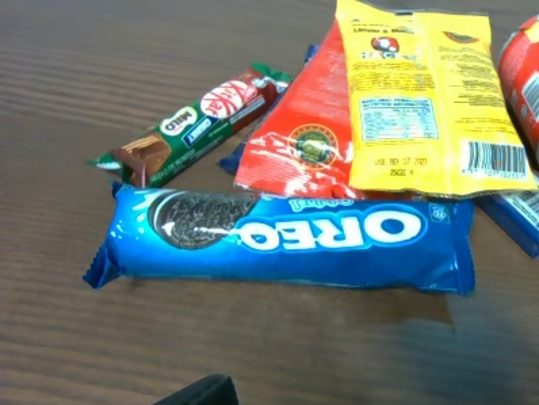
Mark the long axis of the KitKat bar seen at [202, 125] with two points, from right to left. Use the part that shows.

[284, 71] and [112, 186]

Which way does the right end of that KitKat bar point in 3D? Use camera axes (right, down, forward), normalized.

[0.64, -0.62, 0.46]

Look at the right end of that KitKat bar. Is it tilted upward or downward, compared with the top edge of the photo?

Up

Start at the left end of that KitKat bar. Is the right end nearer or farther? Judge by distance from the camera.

Farther

